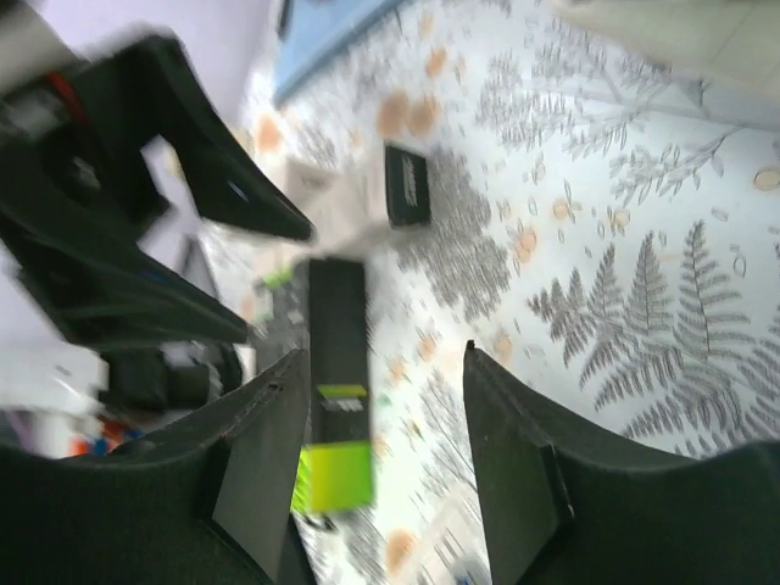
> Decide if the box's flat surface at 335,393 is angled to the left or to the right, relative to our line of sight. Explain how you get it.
Normal (right, down, forward): x=0.59, y=-0.22, z=-0.78
Result: right
